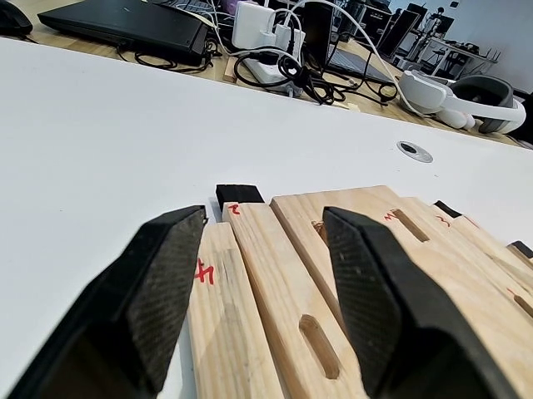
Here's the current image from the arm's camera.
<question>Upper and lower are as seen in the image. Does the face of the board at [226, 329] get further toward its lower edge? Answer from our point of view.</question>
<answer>No.</answer>
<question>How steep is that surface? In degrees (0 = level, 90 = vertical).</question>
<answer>2°.</answer>
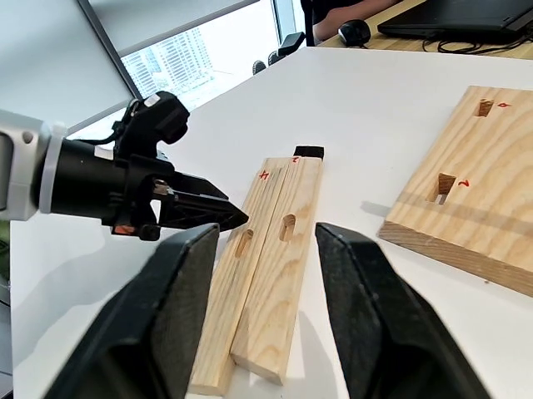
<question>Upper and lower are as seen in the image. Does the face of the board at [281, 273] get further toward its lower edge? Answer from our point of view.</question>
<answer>No.</answer>
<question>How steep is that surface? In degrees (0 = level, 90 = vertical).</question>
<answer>3°.</answer>
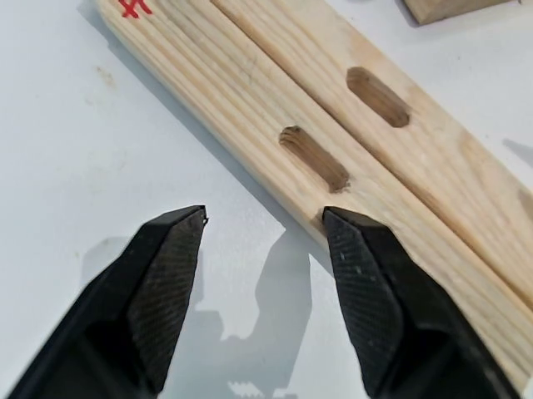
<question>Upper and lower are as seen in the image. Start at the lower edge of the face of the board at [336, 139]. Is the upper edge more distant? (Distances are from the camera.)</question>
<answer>Yes.</answer>
